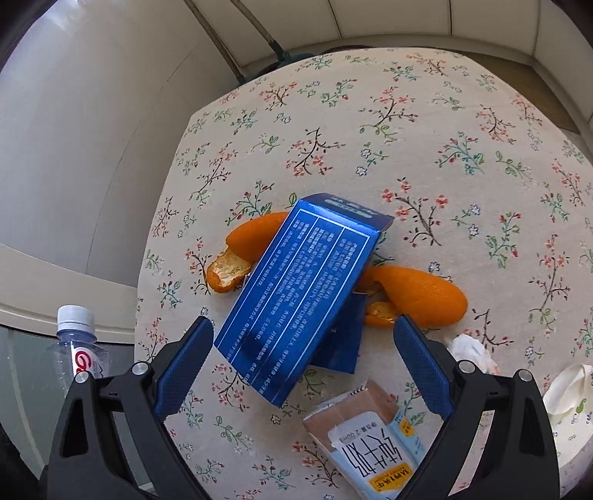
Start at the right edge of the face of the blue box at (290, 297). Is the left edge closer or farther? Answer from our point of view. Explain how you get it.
Normal (right, down, forward): [-0.31, -0.37, -0.87]
Result: Farther

